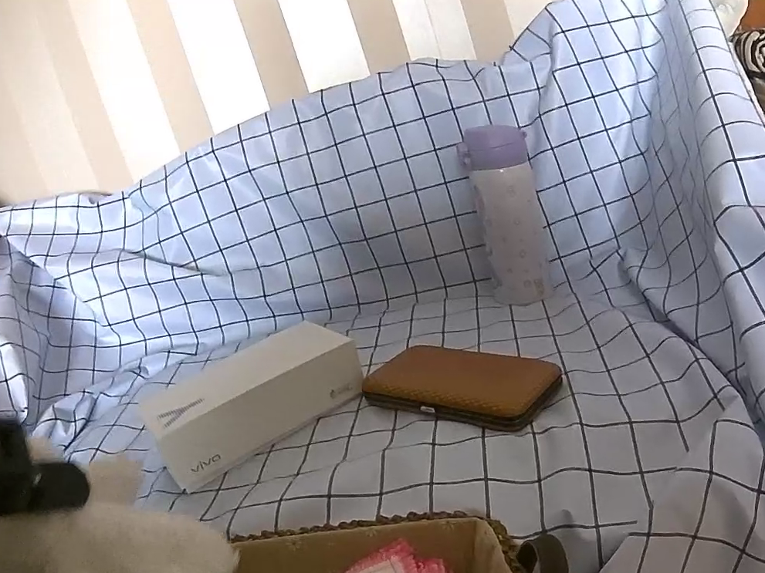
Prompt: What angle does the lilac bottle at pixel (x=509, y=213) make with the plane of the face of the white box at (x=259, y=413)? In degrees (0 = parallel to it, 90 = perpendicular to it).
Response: 1°.

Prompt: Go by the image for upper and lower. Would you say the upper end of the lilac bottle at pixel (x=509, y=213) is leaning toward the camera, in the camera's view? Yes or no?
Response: Yes.

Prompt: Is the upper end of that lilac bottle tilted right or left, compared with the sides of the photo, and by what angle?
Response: 10° left.

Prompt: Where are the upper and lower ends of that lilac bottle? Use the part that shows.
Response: (x=492, y=124) and (x=522, y=303)

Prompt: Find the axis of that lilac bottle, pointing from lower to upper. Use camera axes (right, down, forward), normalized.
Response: (-0.23, -0.93, -0.29)

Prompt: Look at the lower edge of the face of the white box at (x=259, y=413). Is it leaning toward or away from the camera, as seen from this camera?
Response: Away from the camera.

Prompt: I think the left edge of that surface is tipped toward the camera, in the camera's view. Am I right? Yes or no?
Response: Yes.

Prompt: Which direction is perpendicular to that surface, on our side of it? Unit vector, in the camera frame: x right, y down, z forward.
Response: (0.53, 0.11, -0.84)

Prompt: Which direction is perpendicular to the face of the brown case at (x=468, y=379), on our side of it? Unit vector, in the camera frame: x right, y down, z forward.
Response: (-0.27, -0.92, -0.30)

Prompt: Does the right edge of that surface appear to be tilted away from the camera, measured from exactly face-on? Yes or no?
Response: No.

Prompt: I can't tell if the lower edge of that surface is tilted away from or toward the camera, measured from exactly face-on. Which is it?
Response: Toward the camera.

